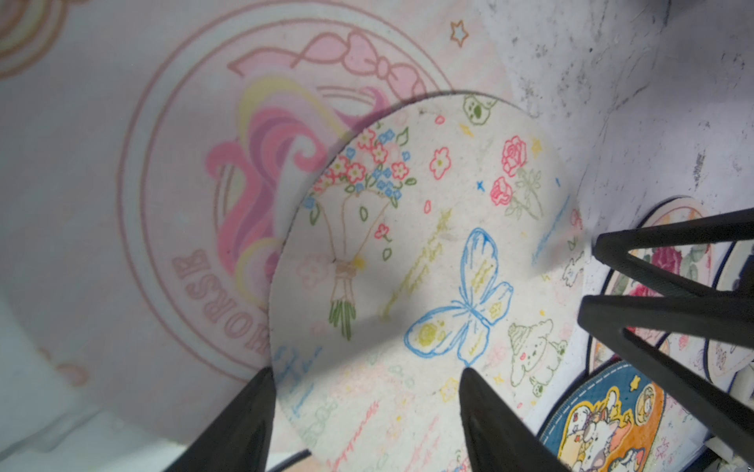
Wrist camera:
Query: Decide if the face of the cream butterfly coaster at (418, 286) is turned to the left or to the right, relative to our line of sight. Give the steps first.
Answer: Normal (right, down, forward): (0.41, 0.19, -0.89)
Result: To the right
